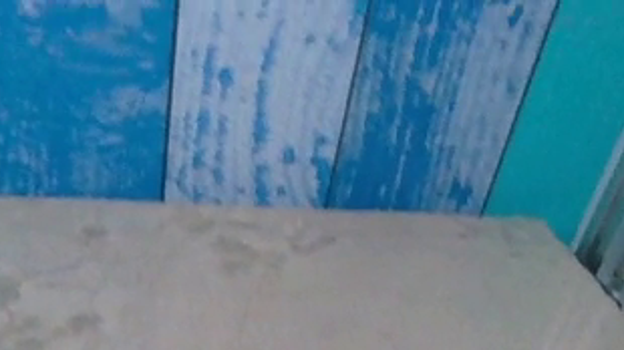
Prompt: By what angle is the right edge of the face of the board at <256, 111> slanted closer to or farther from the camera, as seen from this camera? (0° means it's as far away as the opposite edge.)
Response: Farther by 9 degrees.

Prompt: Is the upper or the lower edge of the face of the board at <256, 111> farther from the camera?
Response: Lower.

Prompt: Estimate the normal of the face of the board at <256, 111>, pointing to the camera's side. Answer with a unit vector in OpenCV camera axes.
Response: x=0.21, y=0.36, z=-0.91

